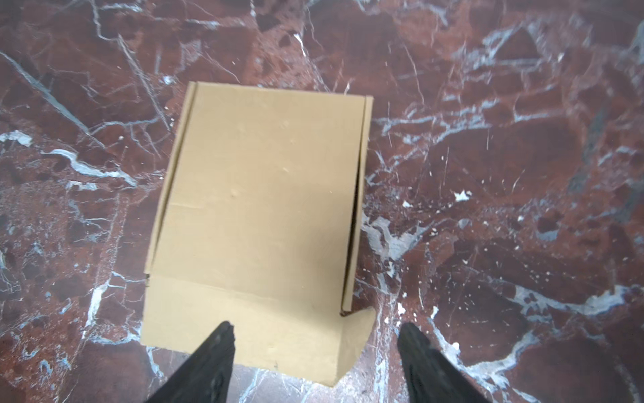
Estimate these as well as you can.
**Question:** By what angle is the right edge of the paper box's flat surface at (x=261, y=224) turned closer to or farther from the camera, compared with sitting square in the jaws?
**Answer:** 5 deg closer.

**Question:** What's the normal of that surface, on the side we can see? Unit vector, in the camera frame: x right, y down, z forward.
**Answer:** x=-0.04, y=-0.16, z=-0.99

